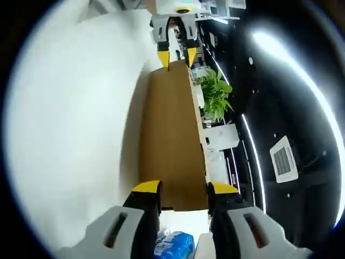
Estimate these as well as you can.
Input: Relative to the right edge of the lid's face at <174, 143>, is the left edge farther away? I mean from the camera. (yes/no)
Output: Yes
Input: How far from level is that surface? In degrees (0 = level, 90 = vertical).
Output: 85 deg
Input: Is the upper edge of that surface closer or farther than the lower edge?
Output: Farther
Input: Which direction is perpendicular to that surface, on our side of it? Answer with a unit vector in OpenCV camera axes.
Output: [-0.44, -0.43, -0.78]
